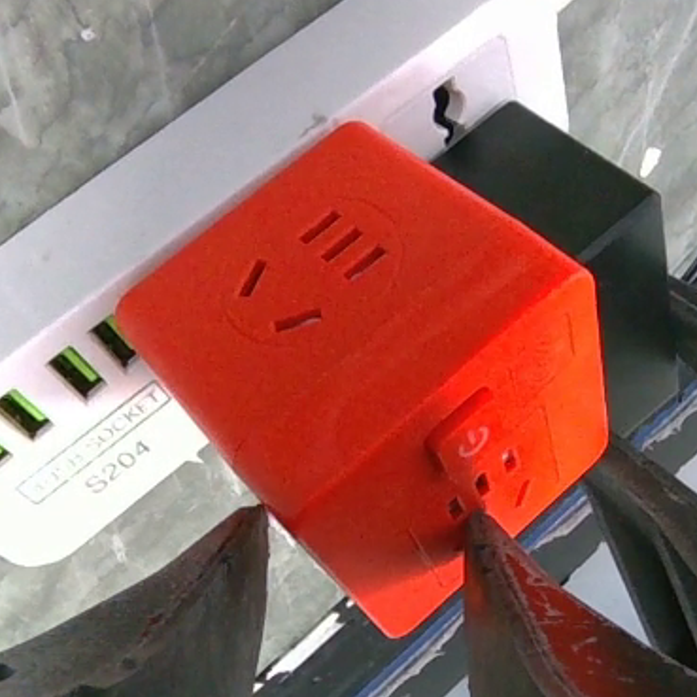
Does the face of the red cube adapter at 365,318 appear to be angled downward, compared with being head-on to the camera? nope
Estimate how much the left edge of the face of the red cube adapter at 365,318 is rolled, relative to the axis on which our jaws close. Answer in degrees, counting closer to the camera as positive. -15
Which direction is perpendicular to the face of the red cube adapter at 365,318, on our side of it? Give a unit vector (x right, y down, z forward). [-0.30, -0.55, -0.78]
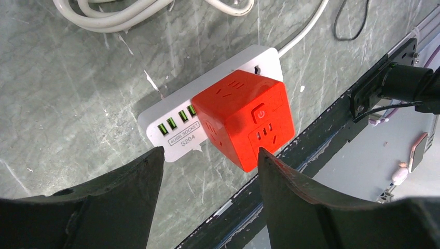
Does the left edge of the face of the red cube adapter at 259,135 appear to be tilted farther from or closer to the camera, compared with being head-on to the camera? closer
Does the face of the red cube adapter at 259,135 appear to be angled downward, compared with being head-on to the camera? yep
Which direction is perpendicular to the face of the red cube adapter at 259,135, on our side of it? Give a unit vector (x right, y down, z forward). [0.50, 0.34, -0.80]
